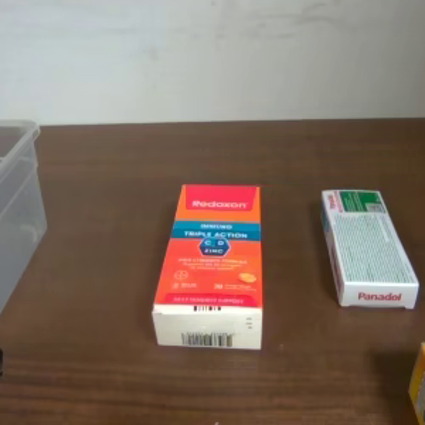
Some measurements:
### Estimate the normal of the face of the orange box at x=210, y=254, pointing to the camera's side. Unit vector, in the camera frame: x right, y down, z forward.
x=-0.02, y=-0.82, z=-0.58

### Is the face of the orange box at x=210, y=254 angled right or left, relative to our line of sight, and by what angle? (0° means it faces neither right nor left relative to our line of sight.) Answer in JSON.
{"direction": "left", "degrees": 2}

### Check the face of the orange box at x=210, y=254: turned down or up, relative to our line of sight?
up

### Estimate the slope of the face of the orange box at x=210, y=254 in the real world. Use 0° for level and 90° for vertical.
1°

